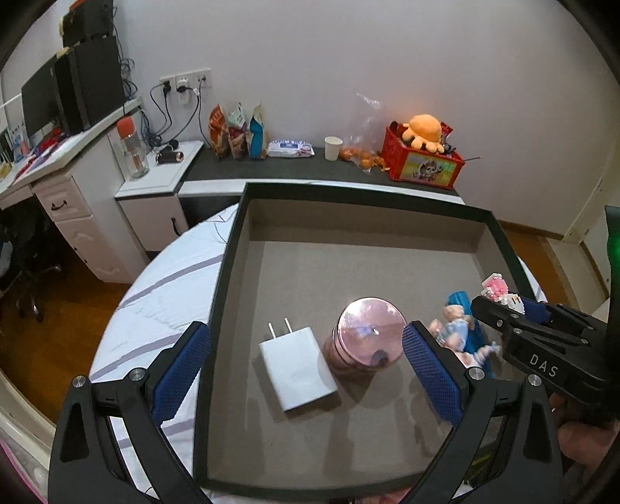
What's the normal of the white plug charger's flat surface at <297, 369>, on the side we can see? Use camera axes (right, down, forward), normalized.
[0.07, -0.60, -0.80]
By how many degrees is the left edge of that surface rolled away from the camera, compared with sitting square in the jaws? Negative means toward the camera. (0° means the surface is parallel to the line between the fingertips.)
-2
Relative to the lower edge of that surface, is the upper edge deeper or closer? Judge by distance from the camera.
deeper
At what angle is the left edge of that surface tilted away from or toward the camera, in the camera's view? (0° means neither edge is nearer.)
toward by 2 degrees
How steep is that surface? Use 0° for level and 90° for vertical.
2 degrees
